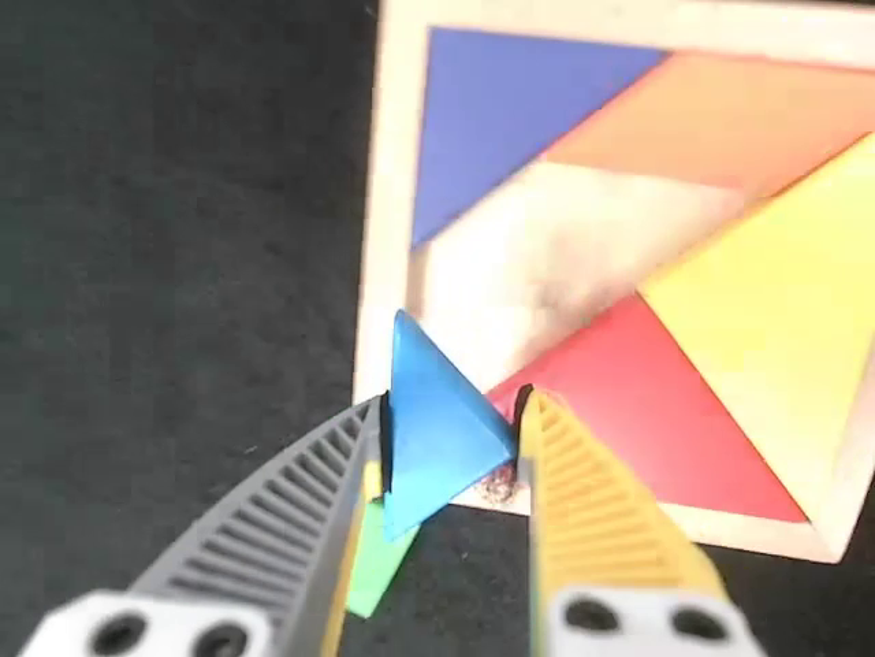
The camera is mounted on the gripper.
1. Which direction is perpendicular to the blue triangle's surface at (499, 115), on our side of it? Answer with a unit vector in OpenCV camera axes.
(-0.11, 0.32, -0.94)
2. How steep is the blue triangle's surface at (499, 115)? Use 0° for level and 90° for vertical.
2 degrees
